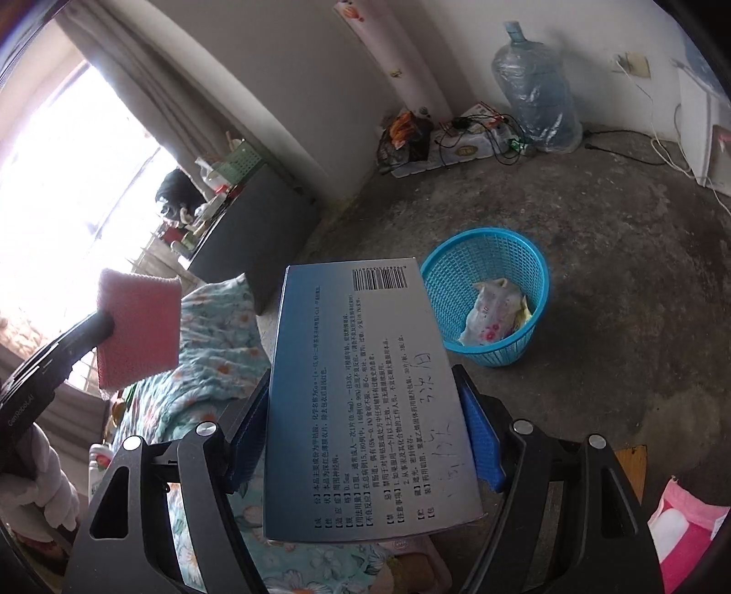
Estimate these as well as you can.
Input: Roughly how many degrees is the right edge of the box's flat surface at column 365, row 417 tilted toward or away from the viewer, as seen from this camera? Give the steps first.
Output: Normal (right, down, forward): (-0.04, -0.67, -0.74)
Result: 3 deg toward
